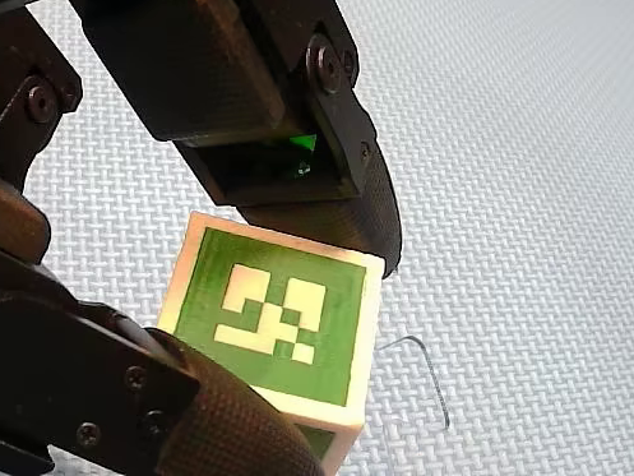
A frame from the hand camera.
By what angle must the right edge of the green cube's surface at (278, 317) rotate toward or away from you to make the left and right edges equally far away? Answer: turn it toward me by 1 deg
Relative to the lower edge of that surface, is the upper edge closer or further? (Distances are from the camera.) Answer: further
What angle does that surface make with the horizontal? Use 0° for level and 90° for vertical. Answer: 27 deg
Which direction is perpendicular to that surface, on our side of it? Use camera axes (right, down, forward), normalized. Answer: (0.06, -0.38, -0.92)
